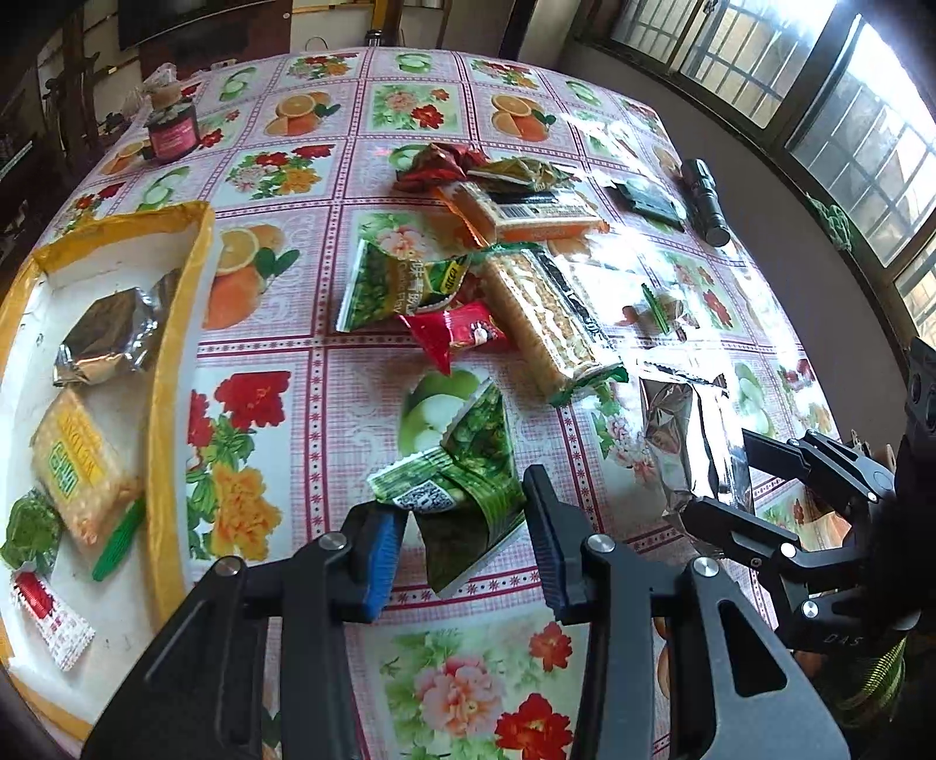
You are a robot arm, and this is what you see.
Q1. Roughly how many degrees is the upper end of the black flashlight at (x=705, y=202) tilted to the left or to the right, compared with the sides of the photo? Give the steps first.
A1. Ends: upper (x=689, y=158); lower (x=718, y=248)
Result: to the left by 18°

